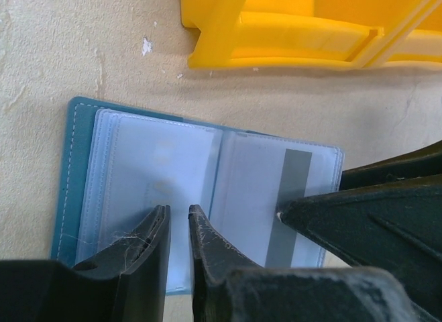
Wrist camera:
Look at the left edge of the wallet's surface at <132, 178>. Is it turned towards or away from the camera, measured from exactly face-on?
towards
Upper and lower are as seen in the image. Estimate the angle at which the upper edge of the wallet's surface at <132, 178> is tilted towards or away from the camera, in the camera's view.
12° towards
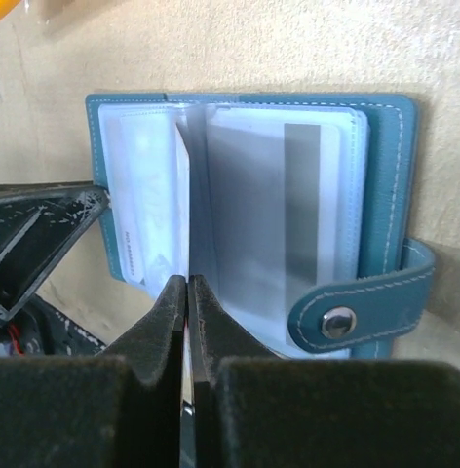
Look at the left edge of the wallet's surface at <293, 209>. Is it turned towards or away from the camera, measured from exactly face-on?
away
